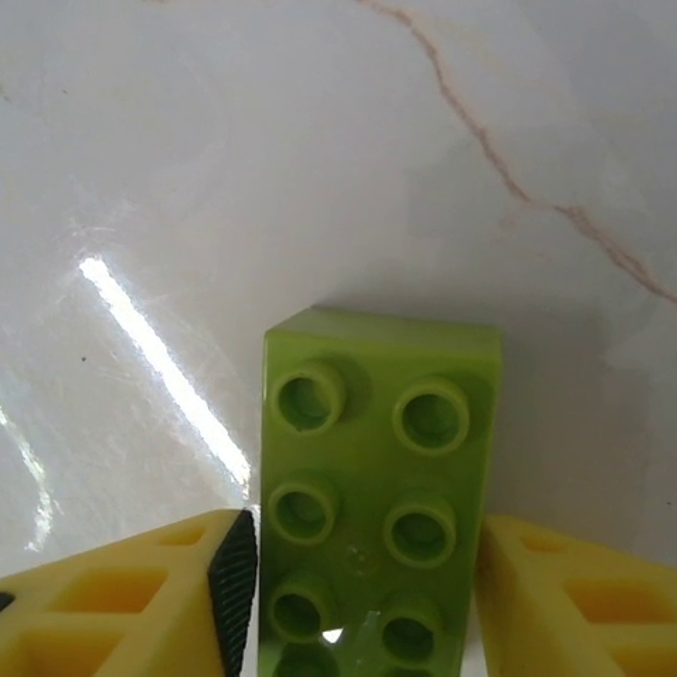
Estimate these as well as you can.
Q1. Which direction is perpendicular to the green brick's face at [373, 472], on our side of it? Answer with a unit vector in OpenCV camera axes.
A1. (-0.20, 0.22, -0.95)

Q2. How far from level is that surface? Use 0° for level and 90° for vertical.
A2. 3 degrees

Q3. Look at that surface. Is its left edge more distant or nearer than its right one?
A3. more distant

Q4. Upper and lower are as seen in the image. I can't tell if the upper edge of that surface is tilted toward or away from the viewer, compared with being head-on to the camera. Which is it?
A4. toward the viewer

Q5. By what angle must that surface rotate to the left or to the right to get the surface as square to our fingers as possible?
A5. turn it 10 degrees to the right

